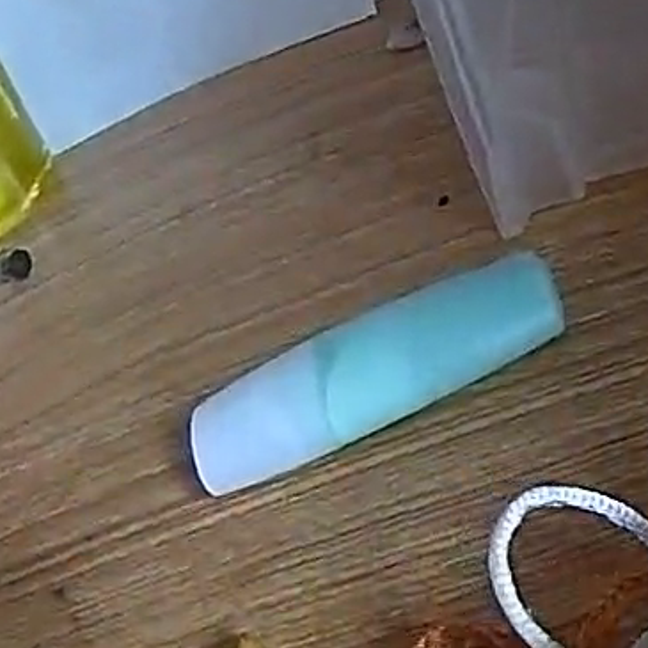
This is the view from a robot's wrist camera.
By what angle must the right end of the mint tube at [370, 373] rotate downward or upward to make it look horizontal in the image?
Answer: turn it 27 degrees downward
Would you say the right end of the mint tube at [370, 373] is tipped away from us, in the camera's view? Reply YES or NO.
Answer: NO
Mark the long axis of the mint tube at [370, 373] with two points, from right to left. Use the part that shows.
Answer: [558, 283] and [188, 470]
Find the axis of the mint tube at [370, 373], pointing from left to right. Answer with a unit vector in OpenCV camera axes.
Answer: (0.90, -0.41, -0.17)
